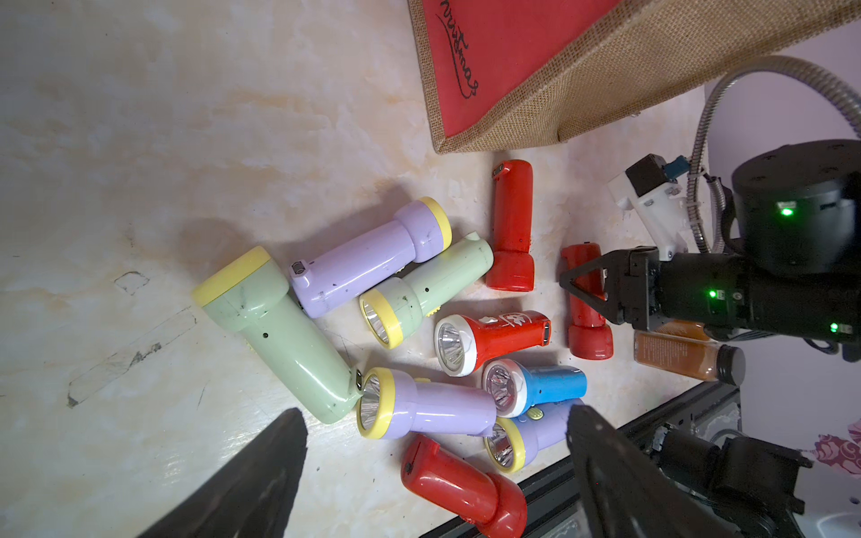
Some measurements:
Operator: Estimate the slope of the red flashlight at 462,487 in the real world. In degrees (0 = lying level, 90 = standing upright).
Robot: 5 deg
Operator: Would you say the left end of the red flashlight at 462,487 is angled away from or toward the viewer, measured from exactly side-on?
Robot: Toward
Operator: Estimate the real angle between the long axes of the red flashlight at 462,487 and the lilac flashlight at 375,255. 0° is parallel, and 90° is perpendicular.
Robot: 64 deg
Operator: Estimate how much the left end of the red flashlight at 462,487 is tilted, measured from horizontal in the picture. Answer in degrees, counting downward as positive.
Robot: -28
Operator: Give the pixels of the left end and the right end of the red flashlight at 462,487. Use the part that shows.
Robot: 404,457 and 526,520
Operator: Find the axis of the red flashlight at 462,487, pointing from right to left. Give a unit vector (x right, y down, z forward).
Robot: [-0.76, -0.57, -0.32]
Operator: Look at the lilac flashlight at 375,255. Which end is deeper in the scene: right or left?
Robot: Right
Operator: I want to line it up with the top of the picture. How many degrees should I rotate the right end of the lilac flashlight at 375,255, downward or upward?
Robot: Turn it 31 deg down
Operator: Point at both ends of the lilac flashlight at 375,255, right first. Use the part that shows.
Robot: 445,213 and 298,300
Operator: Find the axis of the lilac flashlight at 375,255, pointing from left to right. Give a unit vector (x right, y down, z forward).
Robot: [0.79, -0.50, 0.35]
